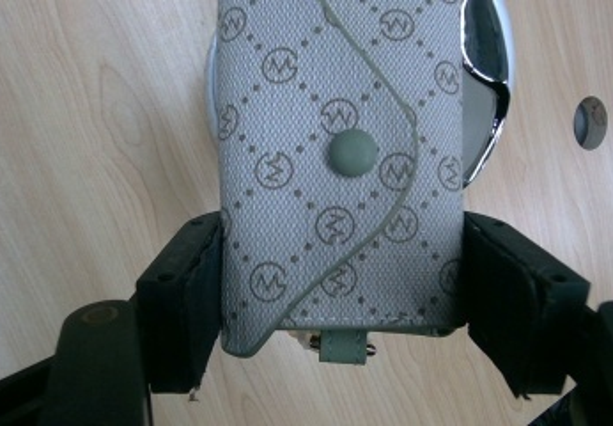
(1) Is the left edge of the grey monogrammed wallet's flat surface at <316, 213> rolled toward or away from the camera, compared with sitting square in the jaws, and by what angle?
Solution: 1° toward the camera
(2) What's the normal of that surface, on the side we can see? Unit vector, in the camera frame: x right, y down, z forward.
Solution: x=0.02, y=0.03, z=-1.00
